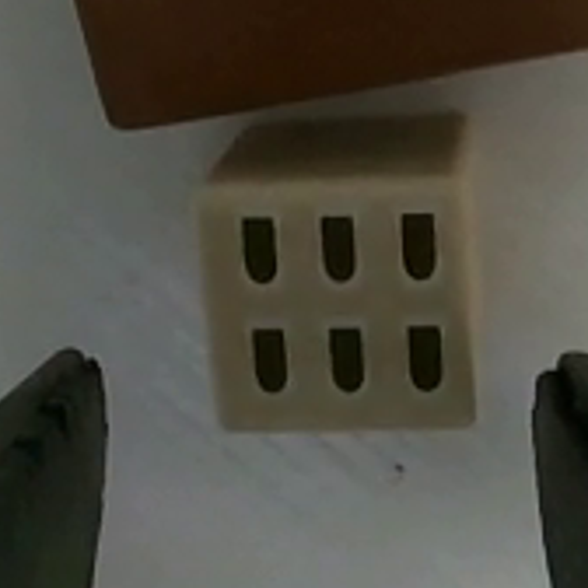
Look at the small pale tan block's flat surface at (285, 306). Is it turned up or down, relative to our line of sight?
down

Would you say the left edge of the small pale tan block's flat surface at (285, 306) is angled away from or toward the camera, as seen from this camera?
away from the camera

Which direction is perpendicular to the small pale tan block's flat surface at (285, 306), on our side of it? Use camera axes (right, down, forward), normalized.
(-0.15, 0.39, -0.91)

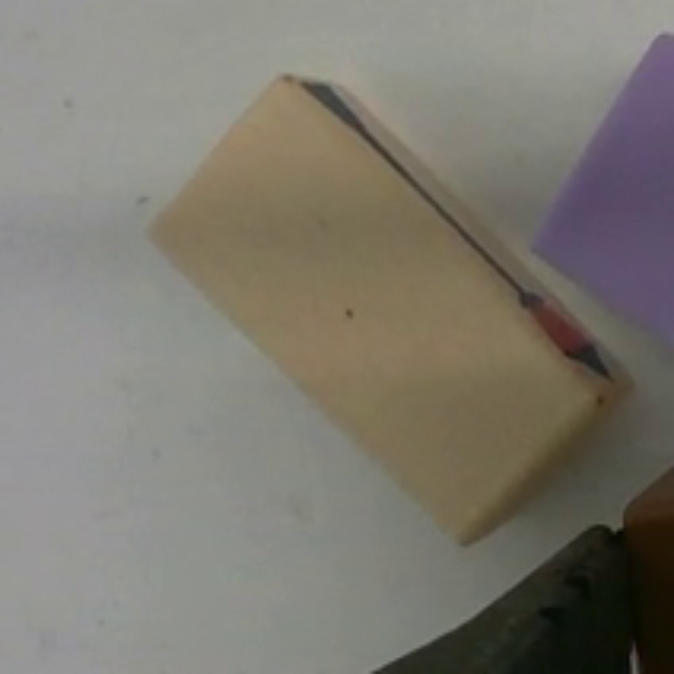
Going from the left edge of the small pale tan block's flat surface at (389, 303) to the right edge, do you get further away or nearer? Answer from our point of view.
nearer

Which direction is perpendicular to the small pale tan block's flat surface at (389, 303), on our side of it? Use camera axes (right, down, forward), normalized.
(-0.49, 0.11, -0.86)

